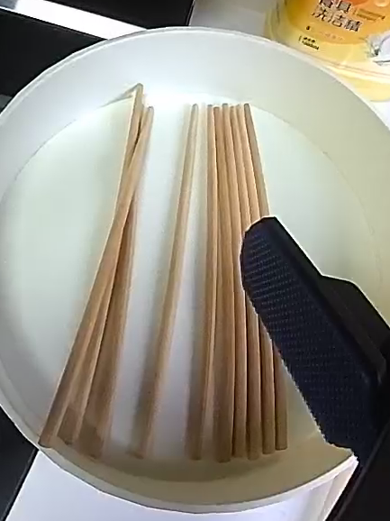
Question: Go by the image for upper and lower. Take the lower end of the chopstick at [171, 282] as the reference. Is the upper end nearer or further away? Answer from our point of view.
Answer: Further away.

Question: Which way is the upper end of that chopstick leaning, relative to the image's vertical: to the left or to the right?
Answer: To the right.

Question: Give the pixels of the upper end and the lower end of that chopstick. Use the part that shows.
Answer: [194, 104] and [136, 457]

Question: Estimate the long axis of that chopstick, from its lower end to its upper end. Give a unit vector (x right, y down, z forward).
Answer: (0.11, -0.94, 0.33)

